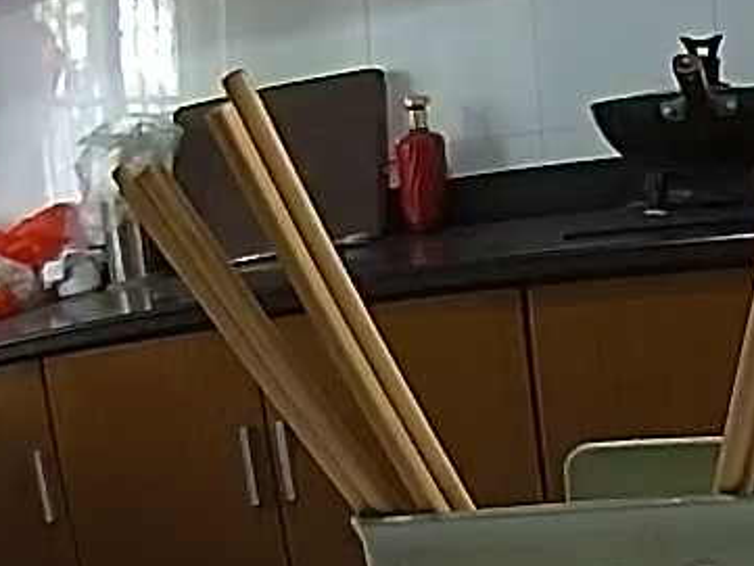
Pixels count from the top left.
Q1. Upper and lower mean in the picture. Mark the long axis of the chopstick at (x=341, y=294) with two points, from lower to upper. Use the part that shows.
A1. (x=461, y=516) and (x=231, y=70)

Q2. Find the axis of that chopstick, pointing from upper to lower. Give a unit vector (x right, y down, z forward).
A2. x=0.45, y=0.85, z=0.26

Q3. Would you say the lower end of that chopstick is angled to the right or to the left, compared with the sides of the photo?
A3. right

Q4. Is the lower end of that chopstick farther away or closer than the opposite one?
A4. farther away

